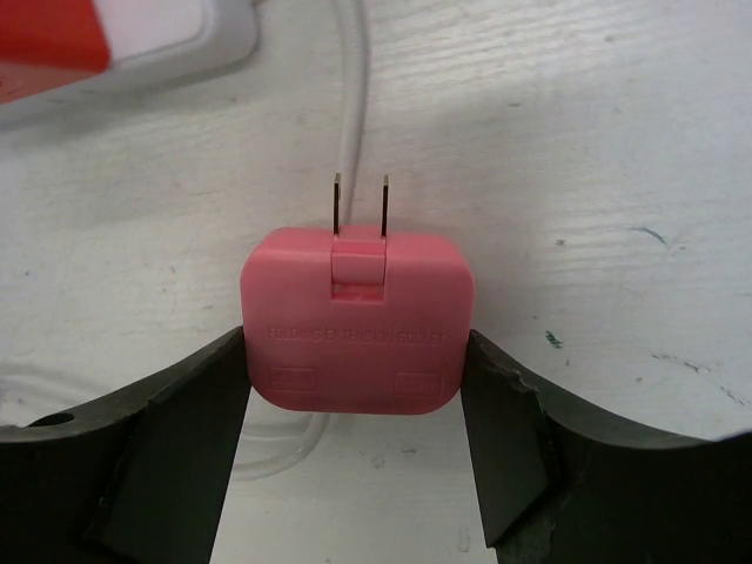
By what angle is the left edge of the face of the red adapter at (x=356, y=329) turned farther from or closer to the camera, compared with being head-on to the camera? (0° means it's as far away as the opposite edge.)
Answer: farther from the camera by 2 deg
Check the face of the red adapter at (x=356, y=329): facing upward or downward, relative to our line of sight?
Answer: downward
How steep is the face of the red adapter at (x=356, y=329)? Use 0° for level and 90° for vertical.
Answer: 11 deg
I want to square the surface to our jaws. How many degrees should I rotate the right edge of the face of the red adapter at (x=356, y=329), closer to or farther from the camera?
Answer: 0 deg
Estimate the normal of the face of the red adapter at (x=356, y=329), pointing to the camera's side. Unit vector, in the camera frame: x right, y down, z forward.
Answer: [0.00, 0.37, -0.93]
